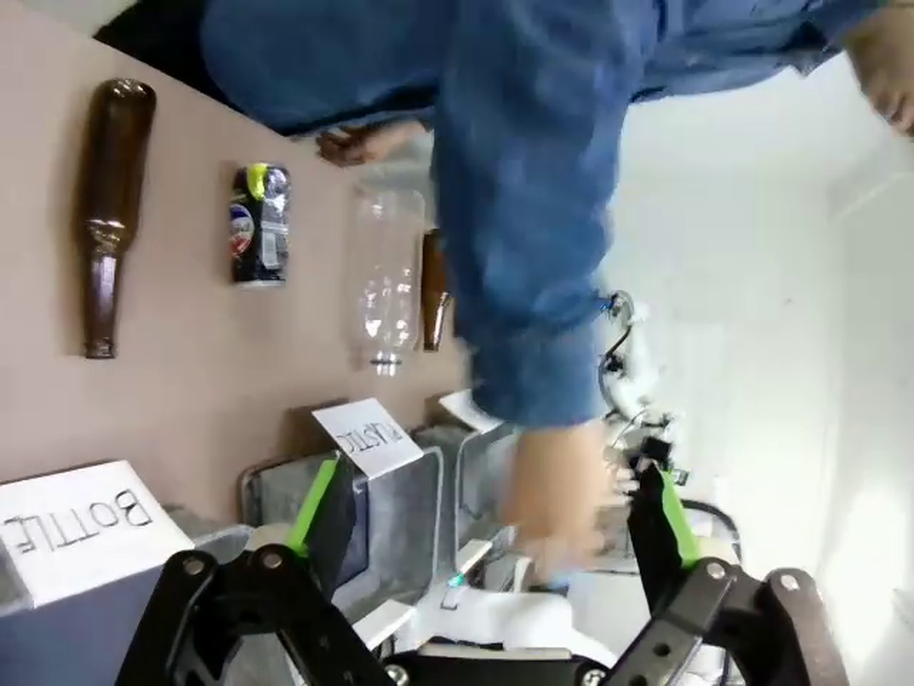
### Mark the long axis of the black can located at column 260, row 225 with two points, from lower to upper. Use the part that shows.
column 261, row 286 and column 261, row 163

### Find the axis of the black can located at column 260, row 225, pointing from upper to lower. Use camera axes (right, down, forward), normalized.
x=0.02, y=1.00, z=0.10

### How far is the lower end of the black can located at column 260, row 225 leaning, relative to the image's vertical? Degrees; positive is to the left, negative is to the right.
0

